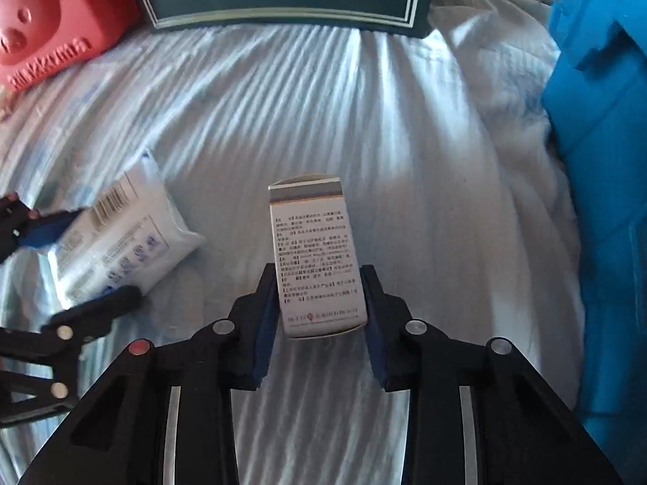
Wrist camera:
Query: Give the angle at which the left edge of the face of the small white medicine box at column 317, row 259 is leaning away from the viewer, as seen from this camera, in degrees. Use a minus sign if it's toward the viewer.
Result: 5
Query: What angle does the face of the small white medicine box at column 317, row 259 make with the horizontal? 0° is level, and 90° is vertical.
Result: 2 degrees
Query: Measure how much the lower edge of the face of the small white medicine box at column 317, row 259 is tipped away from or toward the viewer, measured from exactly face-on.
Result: 11 degrees toward the viewer
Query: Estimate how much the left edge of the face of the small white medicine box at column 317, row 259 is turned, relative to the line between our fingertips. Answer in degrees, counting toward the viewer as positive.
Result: -5
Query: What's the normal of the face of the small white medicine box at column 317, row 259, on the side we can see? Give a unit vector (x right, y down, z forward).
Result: [-0.06, -0.25, -0.97]
